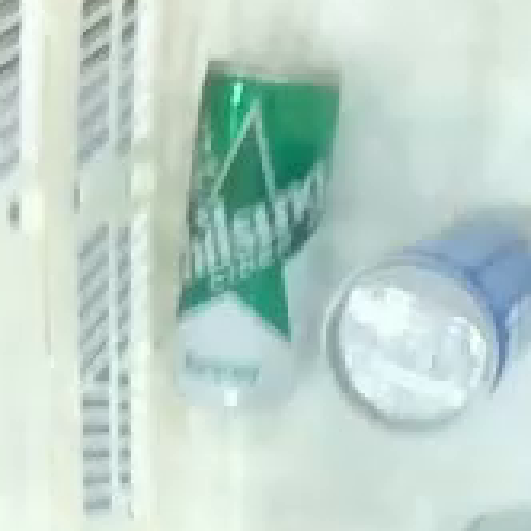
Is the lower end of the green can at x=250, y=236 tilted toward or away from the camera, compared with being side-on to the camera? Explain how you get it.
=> Ends: lower x=232, y=405; upper x=271, y=68
Axis, upper to lower (right, down, forward): (-0.11, 0.96, 0.26)
Result: away
